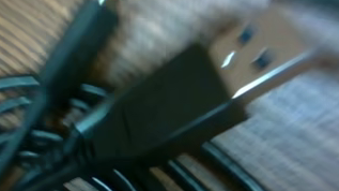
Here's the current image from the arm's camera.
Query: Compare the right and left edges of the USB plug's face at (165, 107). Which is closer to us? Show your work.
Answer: Normal (right, down, forward): [-0.22, -0.34, -0.92]
Result: right
